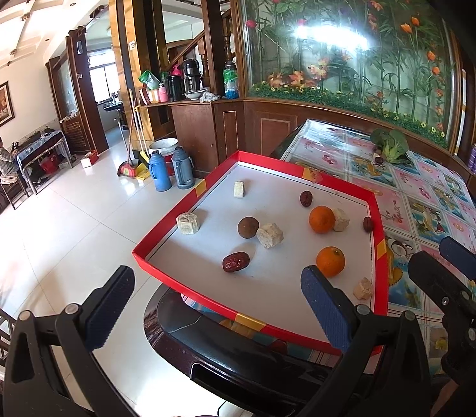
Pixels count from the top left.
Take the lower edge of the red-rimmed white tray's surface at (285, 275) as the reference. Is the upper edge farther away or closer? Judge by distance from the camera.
farther away

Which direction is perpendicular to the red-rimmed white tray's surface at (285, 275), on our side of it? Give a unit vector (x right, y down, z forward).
(0.04, -0.75, -0.66)

